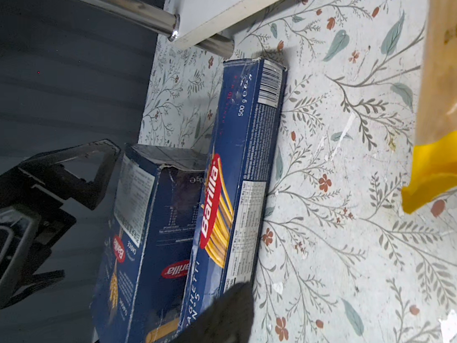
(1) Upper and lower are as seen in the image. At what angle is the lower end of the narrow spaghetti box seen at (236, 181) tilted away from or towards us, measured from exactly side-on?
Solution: 7° away from us.
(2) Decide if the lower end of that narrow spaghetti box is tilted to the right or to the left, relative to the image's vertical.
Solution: To the left.
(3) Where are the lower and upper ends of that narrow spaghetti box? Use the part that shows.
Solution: (211, 327) and (257, 56)
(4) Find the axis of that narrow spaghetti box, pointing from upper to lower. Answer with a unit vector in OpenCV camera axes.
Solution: x=-0.14, y=0.99, z=0.08
